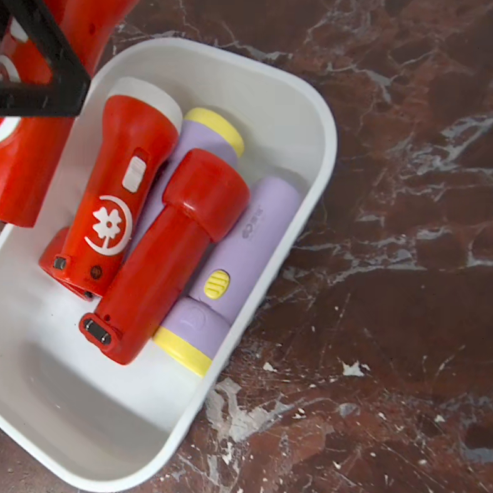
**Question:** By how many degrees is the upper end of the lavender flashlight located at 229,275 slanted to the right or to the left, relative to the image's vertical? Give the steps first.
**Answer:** Ends: upper 288,183; lower 176,360
Result: 32° right

